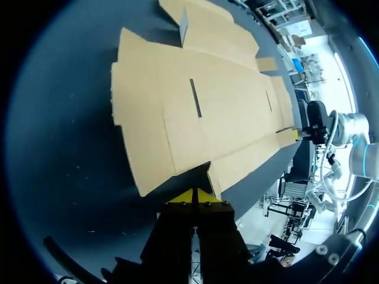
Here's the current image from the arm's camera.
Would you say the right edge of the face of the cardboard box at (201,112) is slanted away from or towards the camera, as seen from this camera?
away from the camera
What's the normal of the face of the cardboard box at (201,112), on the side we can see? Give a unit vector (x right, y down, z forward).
[0.49, -0.05, -0.87]
